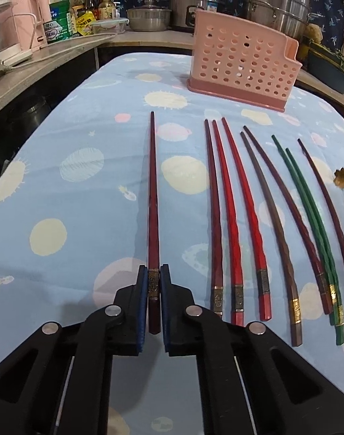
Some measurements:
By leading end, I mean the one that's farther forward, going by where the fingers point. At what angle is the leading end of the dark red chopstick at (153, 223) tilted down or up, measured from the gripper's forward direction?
41° up

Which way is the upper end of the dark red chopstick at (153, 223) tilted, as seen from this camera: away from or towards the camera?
away

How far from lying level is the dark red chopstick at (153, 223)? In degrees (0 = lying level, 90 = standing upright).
3°

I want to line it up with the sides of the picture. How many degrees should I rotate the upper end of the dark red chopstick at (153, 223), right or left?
turn it 1° right

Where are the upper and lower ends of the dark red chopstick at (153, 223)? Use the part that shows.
(152, 111) and (154, 334)

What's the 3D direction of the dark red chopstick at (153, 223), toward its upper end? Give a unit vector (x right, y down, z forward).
(-0.06, -0.83, 0.55)

